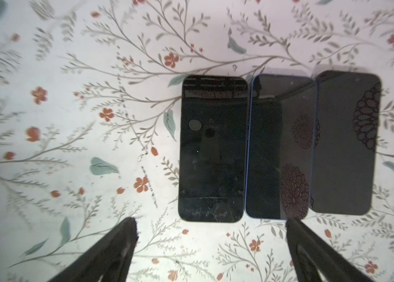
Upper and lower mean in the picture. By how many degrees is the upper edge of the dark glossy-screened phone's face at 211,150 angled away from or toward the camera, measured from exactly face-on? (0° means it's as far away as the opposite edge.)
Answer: 4 degrees toward the camera
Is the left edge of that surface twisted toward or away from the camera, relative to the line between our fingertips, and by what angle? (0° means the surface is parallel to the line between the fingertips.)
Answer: 2 degrees toward the camera
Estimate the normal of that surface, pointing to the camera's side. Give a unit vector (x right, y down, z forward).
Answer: (-0.06, 0.02, -1.00)
